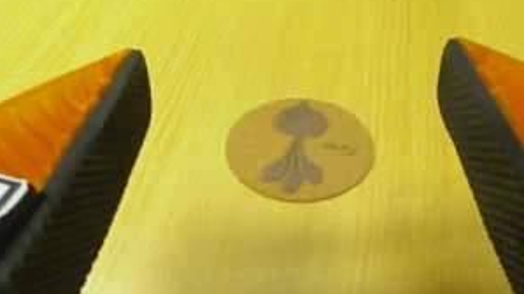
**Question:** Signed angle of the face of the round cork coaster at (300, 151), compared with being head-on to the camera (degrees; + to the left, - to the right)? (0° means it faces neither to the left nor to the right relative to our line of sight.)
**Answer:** -3

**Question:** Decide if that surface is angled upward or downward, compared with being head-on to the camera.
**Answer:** up

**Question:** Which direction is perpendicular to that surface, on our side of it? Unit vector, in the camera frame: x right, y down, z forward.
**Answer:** x=0.00, y=-0.47, z=-0.88

